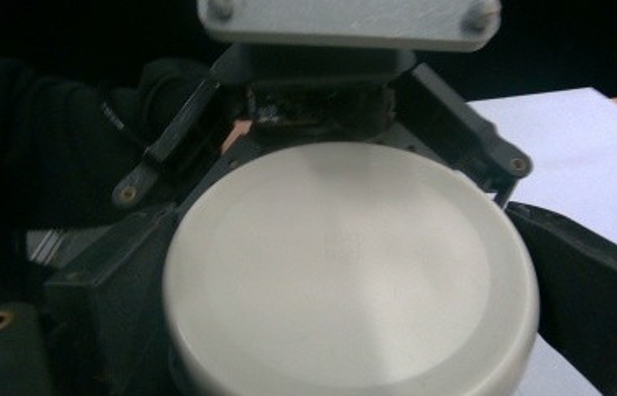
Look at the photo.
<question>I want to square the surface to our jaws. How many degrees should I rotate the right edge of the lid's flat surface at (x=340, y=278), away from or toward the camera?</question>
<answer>turn it 2 degrees away from the camera</answer>
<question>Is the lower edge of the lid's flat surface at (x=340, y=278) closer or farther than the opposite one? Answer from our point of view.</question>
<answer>closer</answer>
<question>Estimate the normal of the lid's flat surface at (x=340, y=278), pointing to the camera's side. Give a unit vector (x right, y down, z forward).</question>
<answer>x=-0.02, y=-0.66, z=-0.75</answer>
